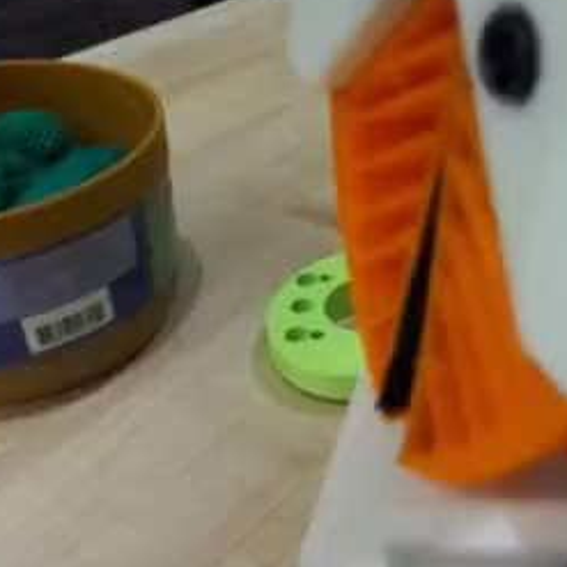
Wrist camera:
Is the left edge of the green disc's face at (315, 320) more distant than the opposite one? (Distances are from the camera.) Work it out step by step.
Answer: Normal (right, down, forward): (-0.14, -0.77, -0.62)
Result: yes
